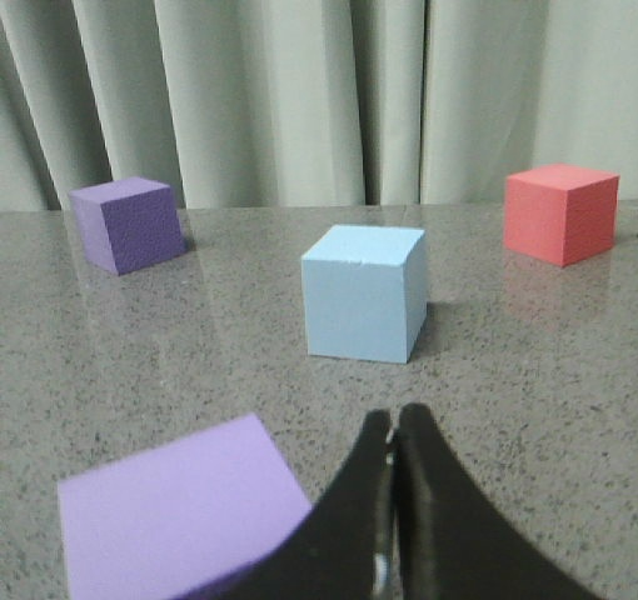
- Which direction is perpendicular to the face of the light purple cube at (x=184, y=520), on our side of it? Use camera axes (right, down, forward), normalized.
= x=-0.09, y=-0.90, z=-0.42
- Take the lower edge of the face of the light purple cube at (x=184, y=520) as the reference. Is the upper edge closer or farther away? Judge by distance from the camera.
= Farther away.
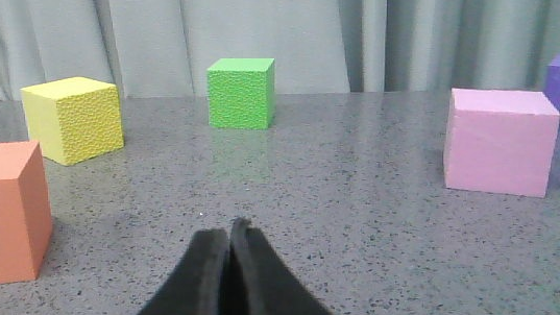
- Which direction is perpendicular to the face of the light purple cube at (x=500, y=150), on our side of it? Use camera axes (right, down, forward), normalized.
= x=-0.26, y=0.36, z=-0.90
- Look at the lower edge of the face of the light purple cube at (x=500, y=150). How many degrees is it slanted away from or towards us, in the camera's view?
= 20 degrees away from us.
